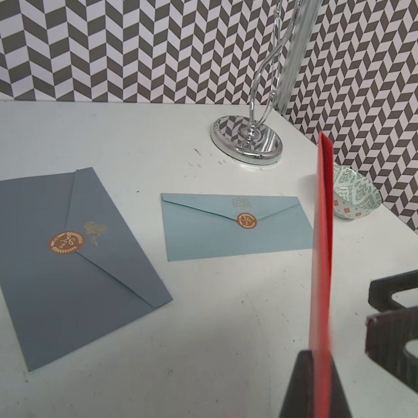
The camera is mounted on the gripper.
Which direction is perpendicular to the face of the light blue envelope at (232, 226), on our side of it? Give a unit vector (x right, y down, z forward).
(0.16, -0.71, -0.69)
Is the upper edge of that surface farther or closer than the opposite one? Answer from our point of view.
Farther.
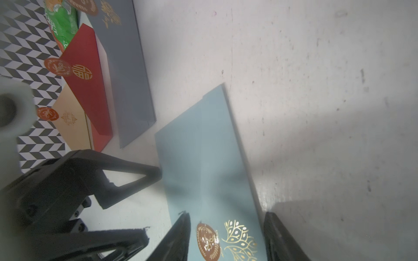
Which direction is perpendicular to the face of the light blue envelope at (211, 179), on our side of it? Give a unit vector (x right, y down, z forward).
(-0.64, -0.01, -0.77)
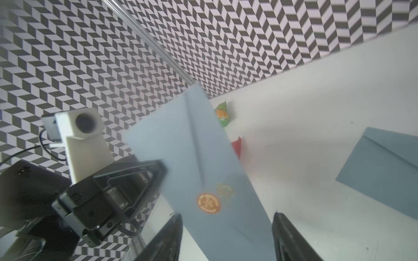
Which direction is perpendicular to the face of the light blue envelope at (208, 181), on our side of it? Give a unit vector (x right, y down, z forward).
(-0.31, 0.29, -0.91)
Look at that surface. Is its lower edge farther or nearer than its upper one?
Farther.
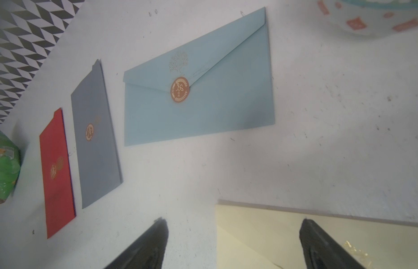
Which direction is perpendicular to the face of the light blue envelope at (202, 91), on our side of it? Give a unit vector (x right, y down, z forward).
(-0.51, -0.10, -0.85)
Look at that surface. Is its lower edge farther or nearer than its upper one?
Nearer.
